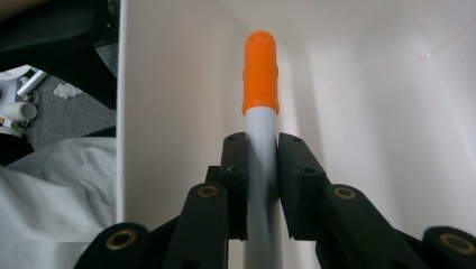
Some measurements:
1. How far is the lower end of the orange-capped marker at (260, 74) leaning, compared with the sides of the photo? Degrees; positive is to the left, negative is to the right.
-1
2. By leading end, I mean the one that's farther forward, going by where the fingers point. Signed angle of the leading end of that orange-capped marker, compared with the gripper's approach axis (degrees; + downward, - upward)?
-52
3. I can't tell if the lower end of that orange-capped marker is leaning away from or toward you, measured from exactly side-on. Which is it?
Toward.
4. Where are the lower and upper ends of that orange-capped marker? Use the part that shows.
(261, 114) and (260, 30)
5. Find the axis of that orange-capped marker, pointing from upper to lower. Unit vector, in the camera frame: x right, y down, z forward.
[-0.02, 0.94, -0.34]
